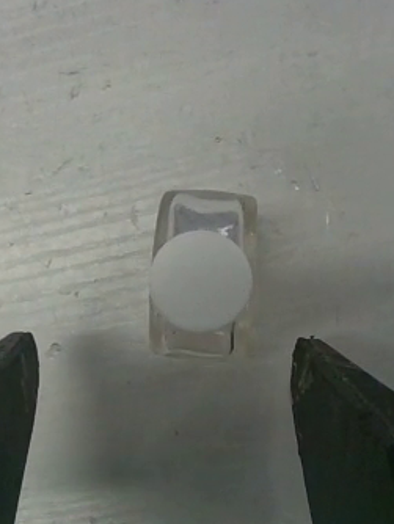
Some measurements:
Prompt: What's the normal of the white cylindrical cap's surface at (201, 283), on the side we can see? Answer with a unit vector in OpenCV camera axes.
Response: x=0.01, y=-0.11, z=-0.99

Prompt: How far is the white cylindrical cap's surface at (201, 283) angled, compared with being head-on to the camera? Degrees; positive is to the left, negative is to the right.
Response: -1

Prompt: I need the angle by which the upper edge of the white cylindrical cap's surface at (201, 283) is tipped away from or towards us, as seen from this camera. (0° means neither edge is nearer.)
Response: 5 degrees away

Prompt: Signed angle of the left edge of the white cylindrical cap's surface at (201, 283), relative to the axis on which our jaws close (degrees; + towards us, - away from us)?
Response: -1

